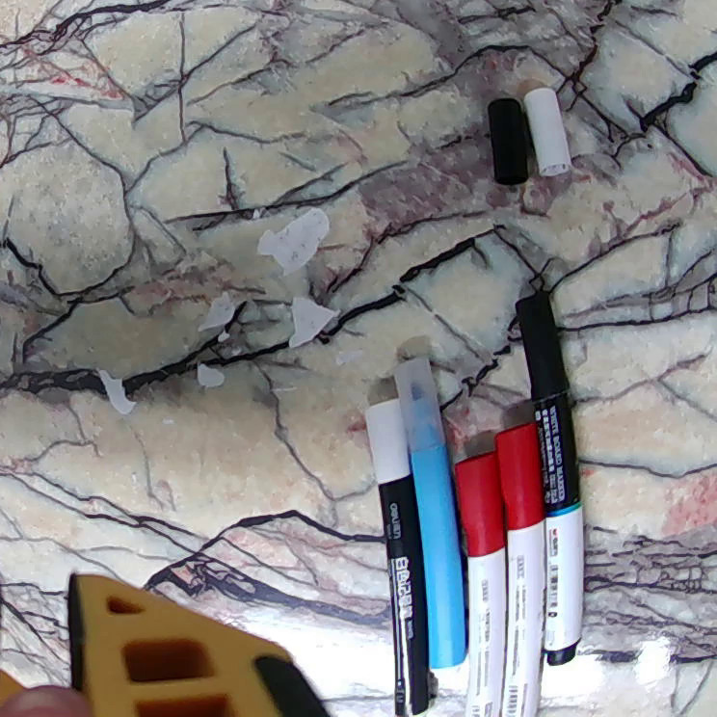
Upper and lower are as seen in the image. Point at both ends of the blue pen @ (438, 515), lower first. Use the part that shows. (449, 666) and (410, 360)
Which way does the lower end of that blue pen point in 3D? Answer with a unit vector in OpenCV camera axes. (0.26, 0.96, -0.14)
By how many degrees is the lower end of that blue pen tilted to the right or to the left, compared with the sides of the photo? 7° to the right.
